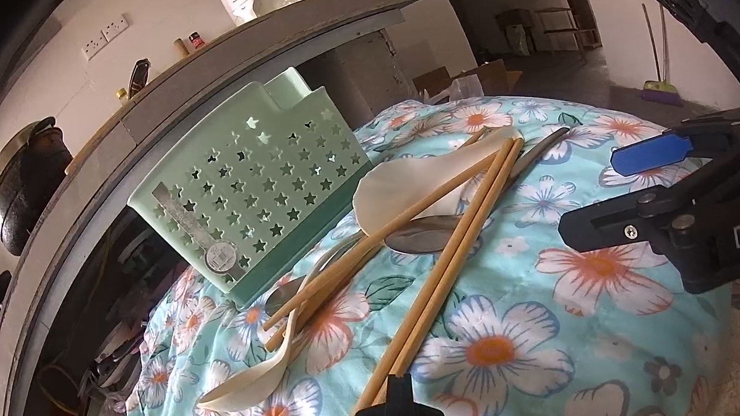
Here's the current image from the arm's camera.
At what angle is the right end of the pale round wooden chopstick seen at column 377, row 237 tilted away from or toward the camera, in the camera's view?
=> Away by 10 degrees
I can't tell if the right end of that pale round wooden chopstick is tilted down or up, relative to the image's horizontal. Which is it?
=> Up
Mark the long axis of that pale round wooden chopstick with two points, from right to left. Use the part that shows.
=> column 496, row 155 and column 263, row 328
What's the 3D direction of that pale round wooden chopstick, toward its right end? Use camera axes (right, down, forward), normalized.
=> x=0.80, y=-0.58, z=0.18
